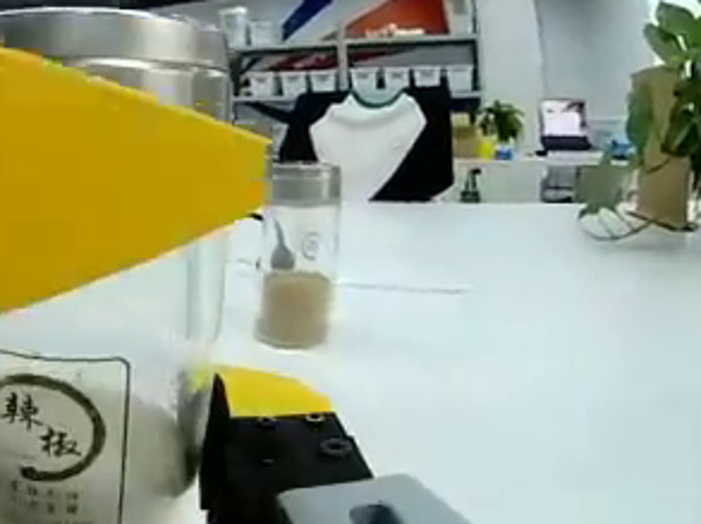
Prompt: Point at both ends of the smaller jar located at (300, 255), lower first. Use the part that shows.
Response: (295, 347) and (300, 163)

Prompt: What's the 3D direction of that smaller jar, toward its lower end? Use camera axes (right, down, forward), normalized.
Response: x=-0.02, y=0.97, z=0.26

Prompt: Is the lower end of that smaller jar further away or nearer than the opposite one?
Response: Further away

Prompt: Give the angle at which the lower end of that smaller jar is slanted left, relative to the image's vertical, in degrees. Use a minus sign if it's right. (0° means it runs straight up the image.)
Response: 2

